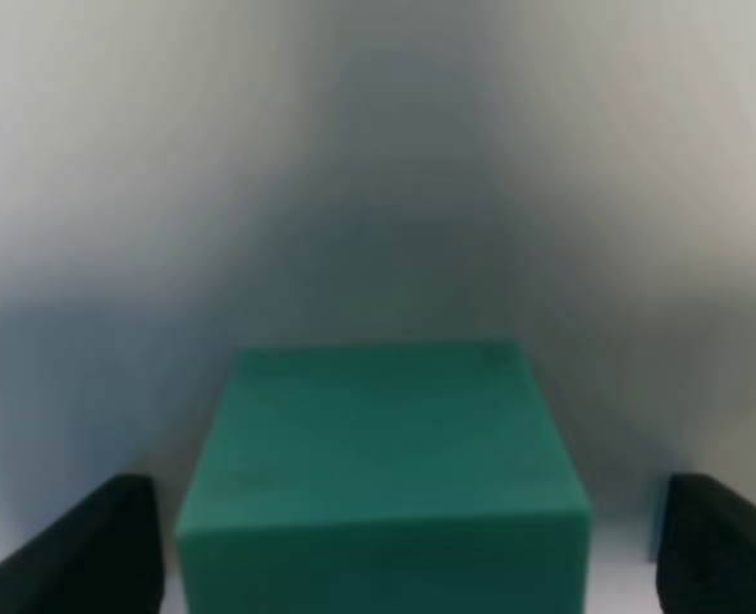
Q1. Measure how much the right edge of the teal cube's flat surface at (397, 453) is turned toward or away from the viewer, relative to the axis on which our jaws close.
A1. 0 degrees.

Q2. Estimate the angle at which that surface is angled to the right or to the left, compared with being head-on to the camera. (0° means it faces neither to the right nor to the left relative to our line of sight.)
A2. To the left by 2 degrees.

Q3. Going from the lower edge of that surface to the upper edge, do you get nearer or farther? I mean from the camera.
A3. Farther.

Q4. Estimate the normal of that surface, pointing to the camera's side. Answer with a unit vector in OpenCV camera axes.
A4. (-0.02, -0.92, -0.39)

